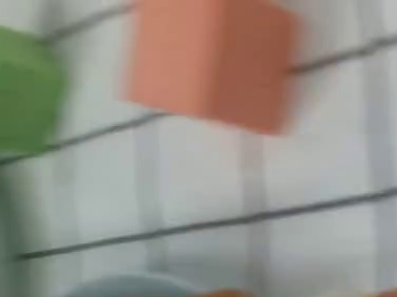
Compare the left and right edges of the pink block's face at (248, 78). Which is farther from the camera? right
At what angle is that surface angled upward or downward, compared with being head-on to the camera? 10° down
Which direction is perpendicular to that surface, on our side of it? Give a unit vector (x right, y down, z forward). x=0.65, y=0.17, z=-0.74
